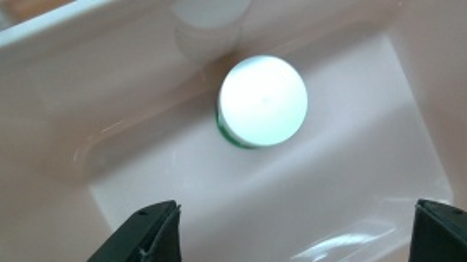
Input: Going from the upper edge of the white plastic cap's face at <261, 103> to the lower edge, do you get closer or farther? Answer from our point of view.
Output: Closer
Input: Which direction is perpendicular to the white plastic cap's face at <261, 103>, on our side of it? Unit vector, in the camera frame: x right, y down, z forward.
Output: x=0.07, y=-0.11, z=-0.99
